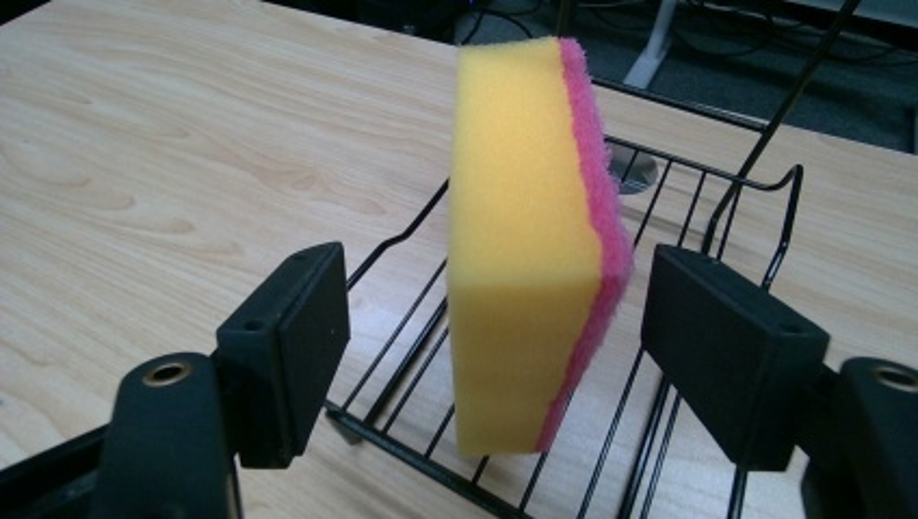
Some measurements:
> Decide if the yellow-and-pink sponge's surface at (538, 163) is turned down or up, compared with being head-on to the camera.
Up.
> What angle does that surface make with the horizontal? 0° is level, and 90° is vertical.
3 degrees.
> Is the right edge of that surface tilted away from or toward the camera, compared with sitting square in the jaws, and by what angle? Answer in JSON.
{"direction": "toward", "degrees": 5}
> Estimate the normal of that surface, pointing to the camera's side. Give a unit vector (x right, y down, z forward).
x=-0.07, y=-0.59, z=-0.80
